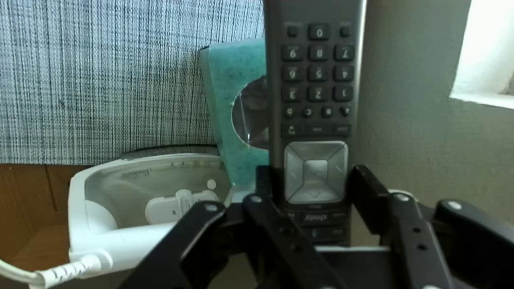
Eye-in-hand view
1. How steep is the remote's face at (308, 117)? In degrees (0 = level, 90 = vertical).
17°
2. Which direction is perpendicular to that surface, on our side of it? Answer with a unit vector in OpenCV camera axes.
(-0.02, 0.19, -0.98)
